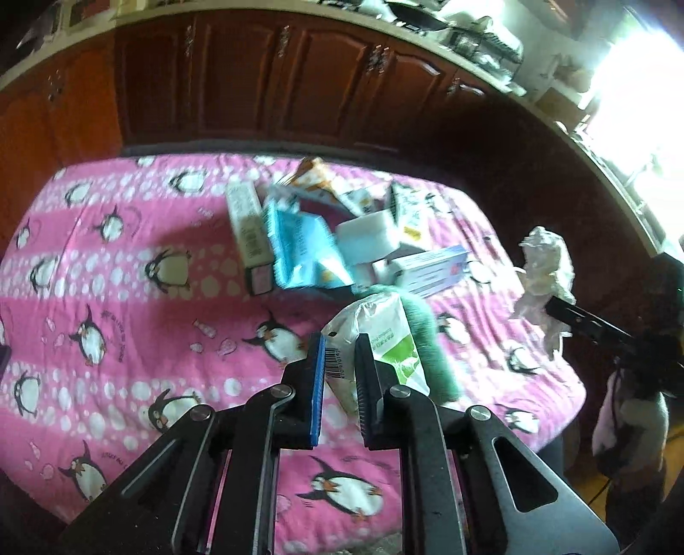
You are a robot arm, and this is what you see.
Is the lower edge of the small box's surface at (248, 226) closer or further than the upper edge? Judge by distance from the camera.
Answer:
closer
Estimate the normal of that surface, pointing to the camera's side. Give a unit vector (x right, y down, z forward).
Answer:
[0.21, -0.49, -0.84]
